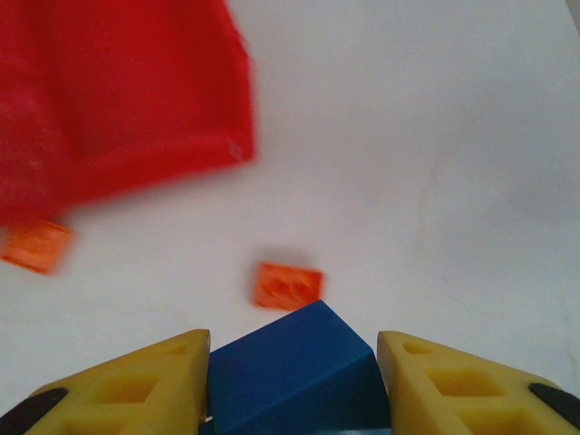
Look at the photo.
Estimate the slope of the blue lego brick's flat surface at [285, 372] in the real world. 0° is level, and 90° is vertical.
69°
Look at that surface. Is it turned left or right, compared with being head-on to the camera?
Left
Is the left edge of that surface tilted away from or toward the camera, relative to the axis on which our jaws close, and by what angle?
16° away from the camera
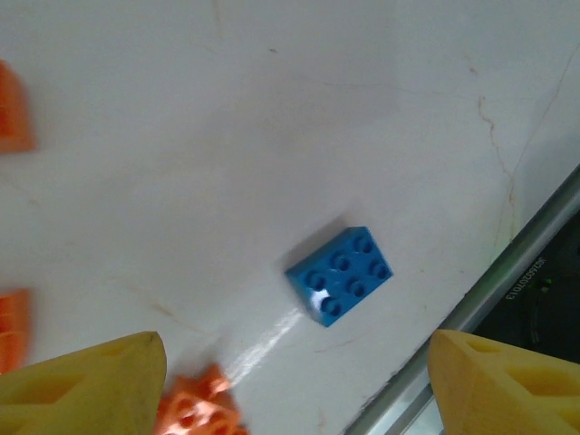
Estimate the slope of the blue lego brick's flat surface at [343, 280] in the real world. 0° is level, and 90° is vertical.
5°
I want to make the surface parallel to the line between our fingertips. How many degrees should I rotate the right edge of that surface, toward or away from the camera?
Turn it 17° toward the camera
